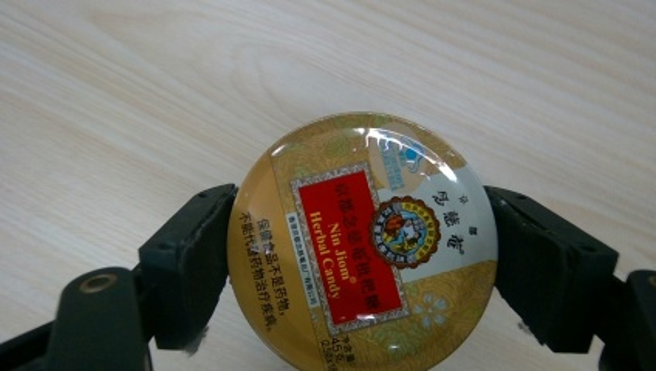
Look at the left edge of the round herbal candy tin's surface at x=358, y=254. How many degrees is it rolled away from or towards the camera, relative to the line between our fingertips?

2 deg away from the camera

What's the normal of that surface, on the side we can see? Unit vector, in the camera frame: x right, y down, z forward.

(-0.02, -0.07, -1.00)

